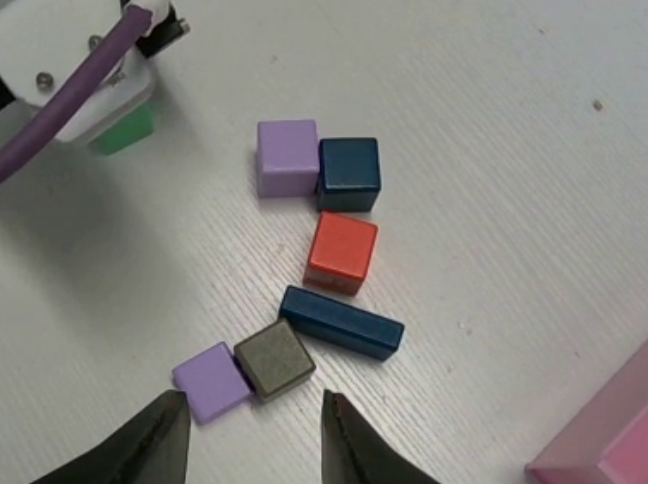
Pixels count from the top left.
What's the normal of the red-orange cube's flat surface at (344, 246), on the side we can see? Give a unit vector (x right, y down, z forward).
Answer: (0.08, -0.33, -0.94)
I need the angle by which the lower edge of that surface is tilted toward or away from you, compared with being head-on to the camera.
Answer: 19 deg toward me.
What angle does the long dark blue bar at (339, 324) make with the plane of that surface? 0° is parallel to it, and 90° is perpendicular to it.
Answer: 2 deg.
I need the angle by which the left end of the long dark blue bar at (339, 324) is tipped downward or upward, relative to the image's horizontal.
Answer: 20 deg upward.
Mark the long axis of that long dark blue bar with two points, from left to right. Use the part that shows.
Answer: (281, 302) and (398, 346)
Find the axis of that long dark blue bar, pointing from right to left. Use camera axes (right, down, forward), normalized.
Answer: (-0.94, -0.35, 0.02)
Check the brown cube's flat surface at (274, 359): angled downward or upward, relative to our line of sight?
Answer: Upward.
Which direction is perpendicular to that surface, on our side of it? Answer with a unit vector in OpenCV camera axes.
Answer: (0.09, -0.35, -0.93)
